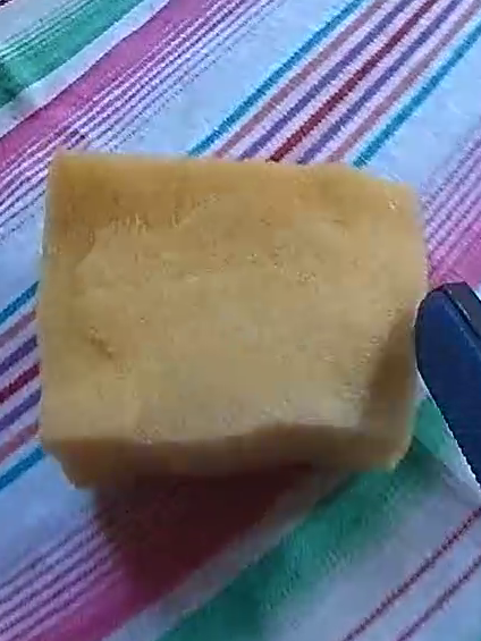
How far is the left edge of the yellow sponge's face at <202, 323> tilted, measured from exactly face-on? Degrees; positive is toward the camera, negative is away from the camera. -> 0
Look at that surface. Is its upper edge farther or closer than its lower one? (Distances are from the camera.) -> Farther.
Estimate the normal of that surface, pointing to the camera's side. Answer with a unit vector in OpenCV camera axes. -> [0.05, -0.32, -0.95]
